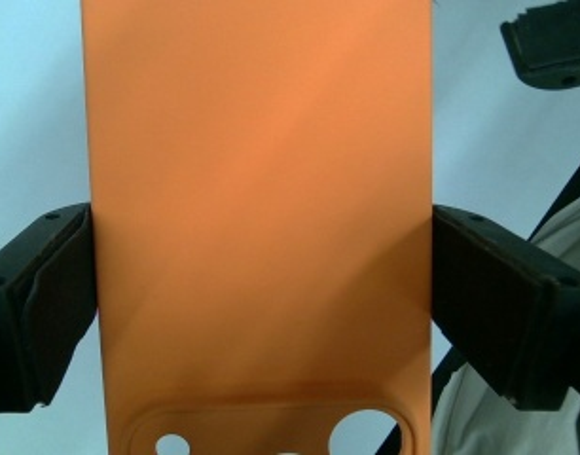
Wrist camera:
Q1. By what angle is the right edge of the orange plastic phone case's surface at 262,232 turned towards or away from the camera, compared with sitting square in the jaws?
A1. away by 2 deg

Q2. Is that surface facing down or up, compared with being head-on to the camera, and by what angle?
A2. down by 5 deg

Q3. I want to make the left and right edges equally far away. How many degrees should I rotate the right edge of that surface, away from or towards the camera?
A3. turn it towards the camera by 6 deg

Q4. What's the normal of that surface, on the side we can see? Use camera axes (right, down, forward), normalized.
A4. [0.16, 0.07, -0.98]

